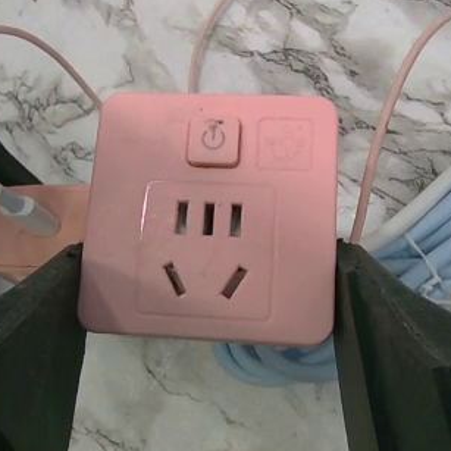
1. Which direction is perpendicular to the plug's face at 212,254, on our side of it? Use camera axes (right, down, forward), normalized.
x=-0.10, y=-0.19, z=-0.98
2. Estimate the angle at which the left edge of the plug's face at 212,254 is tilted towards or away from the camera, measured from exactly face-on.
7 degrees away from the camera
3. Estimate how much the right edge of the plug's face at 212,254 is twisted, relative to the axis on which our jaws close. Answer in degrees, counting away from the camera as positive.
-3
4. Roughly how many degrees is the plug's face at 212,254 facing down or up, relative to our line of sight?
8 degrees up
